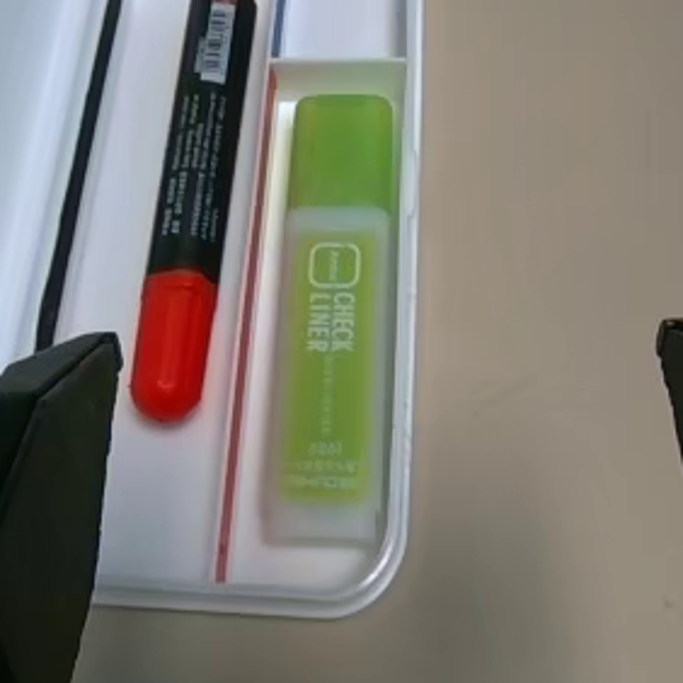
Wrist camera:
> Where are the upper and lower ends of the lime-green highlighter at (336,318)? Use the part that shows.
(348,95) and (325,541)
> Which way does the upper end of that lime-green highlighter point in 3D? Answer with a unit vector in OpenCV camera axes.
x=0.05, y=-0.92, z=0.40
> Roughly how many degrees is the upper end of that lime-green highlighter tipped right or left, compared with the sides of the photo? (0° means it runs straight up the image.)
3° right
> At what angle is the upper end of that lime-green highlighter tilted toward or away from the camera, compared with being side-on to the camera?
26° away
